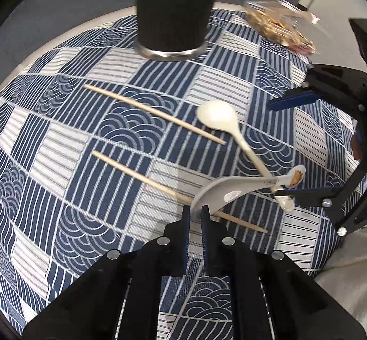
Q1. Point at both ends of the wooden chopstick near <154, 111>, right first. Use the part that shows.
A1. <225, 144> and <83, 85>

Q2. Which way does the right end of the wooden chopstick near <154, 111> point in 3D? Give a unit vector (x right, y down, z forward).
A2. (0.90, 0.44, -0.03)

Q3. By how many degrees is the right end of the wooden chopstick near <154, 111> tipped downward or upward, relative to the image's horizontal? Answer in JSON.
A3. {"direction": "down", "degrees": 23}

